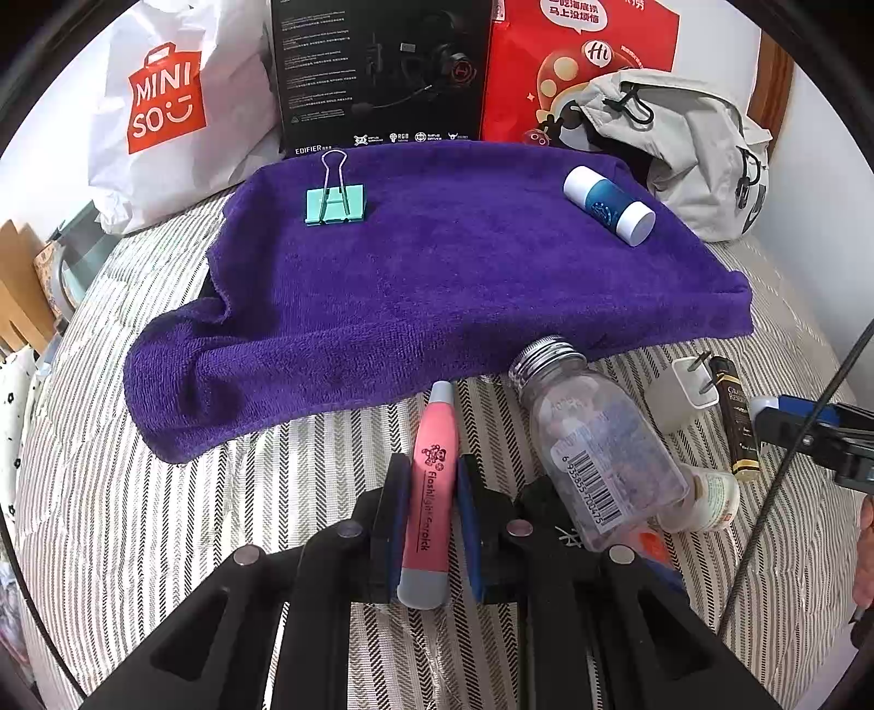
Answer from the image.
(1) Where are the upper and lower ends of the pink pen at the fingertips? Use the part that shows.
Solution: (440,380) and (422,609)
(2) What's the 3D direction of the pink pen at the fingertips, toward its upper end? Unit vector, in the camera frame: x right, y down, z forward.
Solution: x=0.07, y=-0.83, z=0.55
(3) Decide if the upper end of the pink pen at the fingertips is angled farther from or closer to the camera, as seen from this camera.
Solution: Farther from the camera
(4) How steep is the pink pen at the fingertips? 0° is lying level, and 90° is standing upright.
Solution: 2°
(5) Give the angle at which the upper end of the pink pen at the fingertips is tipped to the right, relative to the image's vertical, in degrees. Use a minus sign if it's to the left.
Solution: 4
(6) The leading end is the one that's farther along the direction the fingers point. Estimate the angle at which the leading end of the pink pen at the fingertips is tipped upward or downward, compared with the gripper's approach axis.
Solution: 46° upward
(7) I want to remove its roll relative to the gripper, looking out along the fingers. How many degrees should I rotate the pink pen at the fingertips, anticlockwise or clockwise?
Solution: Turn it 6° anticlockwise
